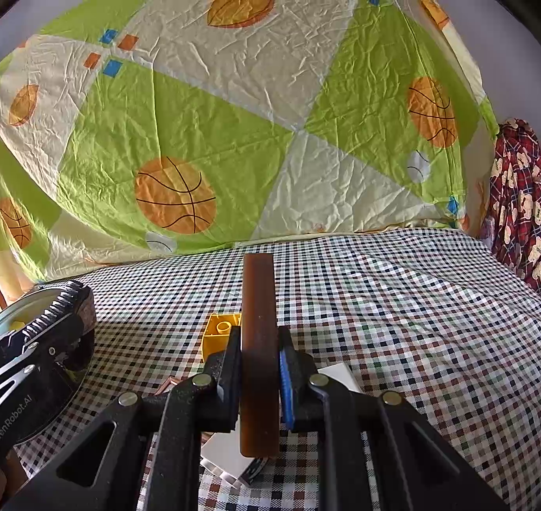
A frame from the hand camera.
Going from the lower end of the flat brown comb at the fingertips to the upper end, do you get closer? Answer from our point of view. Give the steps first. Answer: Ends: upper (257, 253); lower (260, 458)
Axis, lower to upper (right, down, forward): (-0.04, -0.84, 0.54)
Result: No
